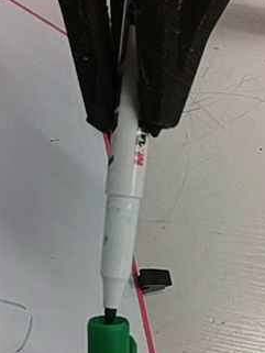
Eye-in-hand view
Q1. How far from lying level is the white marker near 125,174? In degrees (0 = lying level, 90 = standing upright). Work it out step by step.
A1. Ends: lower 113,320; upper 135,27
Axis, upper to lower (right, down, forward): x=-0.08, y=1.00, z=-0.06
Up: x=-0.13, y=-0.54, z=-0.83
Result: 28 deg.

